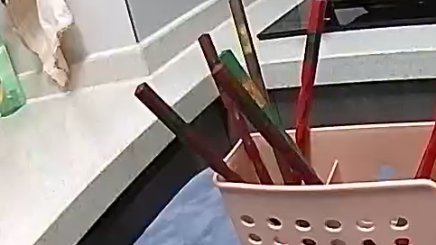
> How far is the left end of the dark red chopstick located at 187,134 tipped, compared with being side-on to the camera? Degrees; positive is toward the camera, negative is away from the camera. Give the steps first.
Ends: left 137,85; right 238,183
Axis, right to left (right, down, forward): (-0.63, -0.62, -0.47)
Result: 27
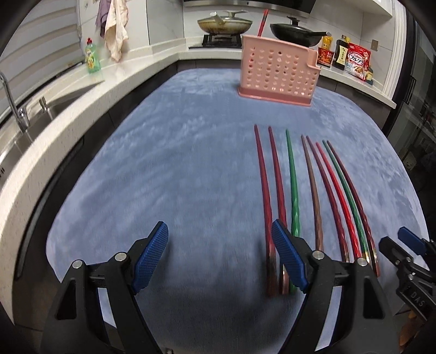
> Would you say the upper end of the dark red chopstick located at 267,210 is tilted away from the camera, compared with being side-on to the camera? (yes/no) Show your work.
Ends: upper 255,124; lower 271,296
Axis, lower to upper (right, down, forward): (0.07, -0.77, 0.63)
Result: yes
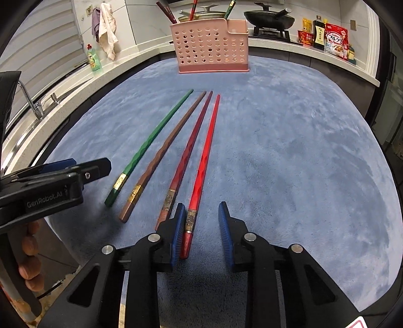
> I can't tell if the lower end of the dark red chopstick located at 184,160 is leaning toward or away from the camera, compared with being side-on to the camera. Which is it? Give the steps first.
Ends: lower 159,230; upper 211,91
Axis, upper to lower (right, down, forward): (-0.21, 0.76, -0.62)
Result: toward
